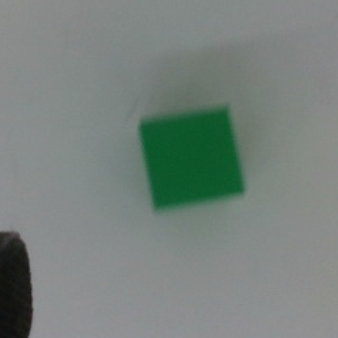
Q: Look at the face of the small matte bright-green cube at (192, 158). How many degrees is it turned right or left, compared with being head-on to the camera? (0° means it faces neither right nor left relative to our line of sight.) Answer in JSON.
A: {"direction": "right", "degrees": 5}
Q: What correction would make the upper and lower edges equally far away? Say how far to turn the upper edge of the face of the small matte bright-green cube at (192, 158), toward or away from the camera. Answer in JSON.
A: {"turn": "toward", "degrees": 5}
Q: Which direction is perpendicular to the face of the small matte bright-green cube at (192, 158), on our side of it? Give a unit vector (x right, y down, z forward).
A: (0.04, -0.07, -1.00)
